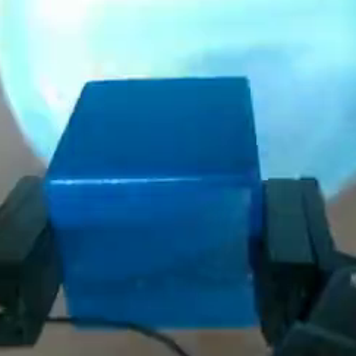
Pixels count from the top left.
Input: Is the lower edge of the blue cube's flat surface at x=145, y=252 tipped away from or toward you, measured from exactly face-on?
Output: Away
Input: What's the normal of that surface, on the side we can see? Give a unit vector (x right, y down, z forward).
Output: x=-0.06, y=0.57, z=-0.82
